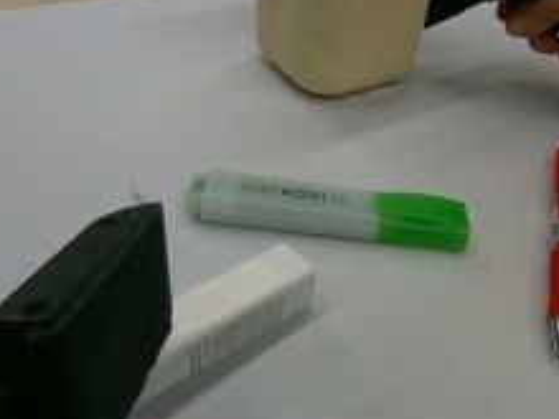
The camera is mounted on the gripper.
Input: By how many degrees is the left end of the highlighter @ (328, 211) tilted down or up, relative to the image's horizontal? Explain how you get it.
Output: Ends: left (187, 193); right (470, 228)
Result: 7° up
